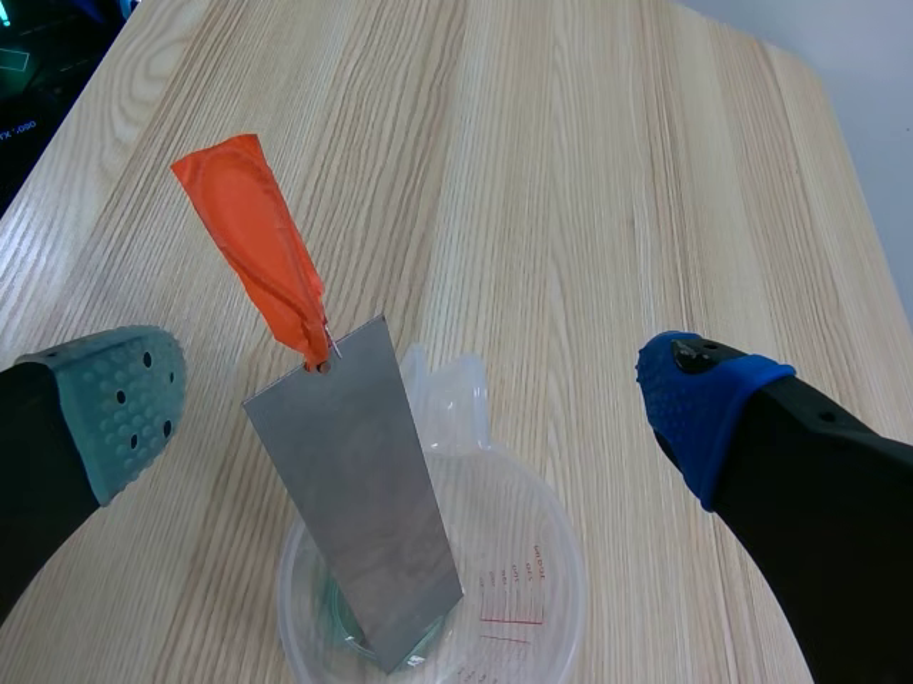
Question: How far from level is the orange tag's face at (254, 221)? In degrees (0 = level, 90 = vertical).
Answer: 40 degrees

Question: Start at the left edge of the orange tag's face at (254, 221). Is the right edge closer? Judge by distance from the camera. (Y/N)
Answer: N

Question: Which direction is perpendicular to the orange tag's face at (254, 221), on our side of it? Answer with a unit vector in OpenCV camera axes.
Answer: x=0.62, y=0.17, z=-0.77

